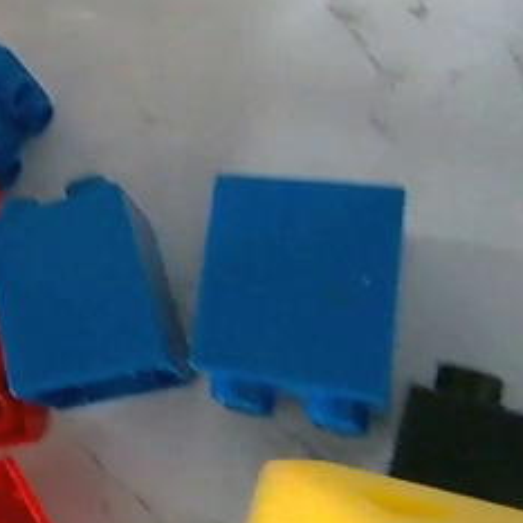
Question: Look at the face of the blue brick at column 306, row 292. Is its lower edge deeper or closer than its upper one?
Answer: closer

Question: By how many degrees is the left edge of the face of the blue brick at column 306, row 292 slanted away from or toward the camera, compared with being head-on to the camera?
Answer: 4 degrees away

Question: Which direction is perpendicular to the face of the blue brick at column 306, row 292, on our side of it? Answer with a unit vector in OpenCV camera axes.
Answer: [-0.10, -0.25, -0.96]

